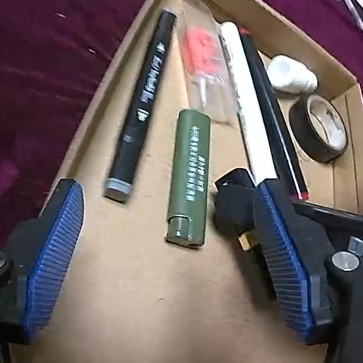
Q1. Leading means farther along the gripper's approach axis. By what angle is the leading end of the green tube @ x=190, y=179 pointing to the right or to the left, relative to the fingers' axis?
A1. to the right by 7°

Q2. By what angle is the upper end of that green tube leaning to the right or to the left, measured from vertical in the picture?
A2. to the right by 4°

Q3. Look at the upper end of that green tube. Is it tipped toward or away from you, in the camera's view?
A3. away from me

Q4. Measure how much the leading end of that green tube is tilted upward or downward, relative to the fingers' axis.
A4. upward by 36°

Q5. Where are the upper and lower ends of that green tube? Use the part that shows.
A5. x=194, y=109 and x=185, y=249

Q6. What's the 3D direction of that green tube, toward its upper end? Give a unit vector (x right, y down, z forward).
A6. (0.07, -0.90, 0.43)

